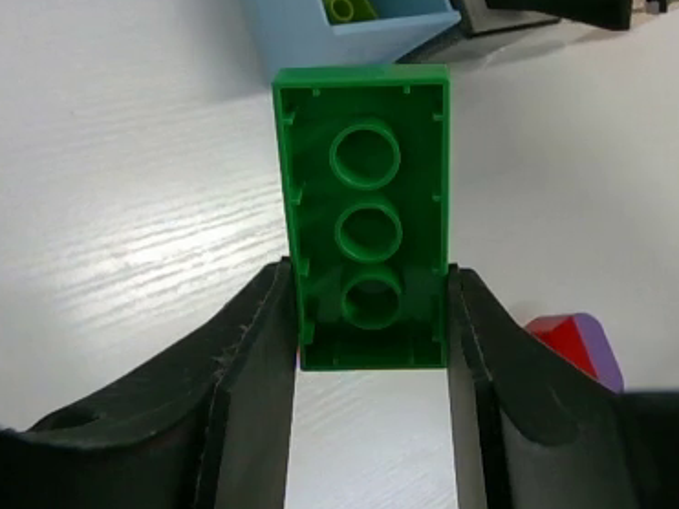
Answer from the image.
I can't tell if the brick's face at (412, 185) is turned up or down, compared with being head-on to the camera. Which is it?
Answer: Down.
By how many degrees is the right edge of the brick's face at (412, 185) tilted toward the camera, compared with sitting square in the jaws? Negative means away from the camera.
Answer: -2
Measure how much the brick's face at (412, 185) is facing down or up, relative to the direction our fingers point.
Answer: Up by 26 degrees.
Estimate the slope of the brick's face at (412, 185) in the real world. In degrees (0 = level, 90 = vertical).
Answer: 47 degrees.
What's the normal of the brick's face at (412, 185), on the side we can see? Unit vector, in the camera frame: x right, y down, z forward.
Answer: [-0.05, 0.48, -0.88]
